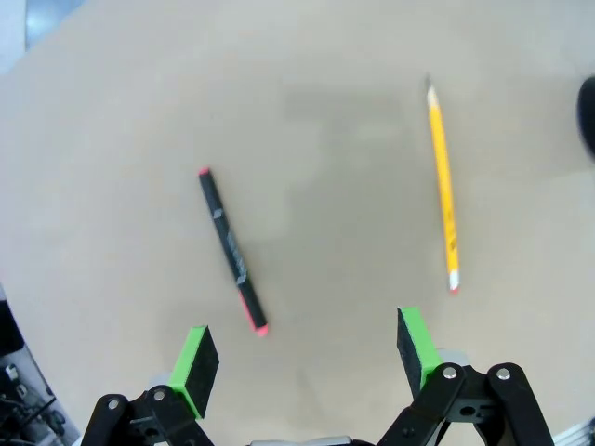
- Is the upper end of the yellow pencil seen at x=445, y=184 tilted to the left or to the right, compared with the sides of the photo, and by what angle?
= 7° left
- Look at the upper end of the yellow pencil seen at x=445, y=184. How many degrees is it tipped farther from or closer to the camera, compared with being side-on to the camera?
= 7° closer
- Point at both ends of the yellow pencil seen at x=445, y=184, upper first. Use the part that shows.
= x=427, y=77 and x=453, y=292
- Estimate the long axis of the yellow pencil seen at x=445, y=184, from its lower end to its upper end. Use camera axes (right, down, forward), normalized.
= [-0.18, -0.97, -0.16]
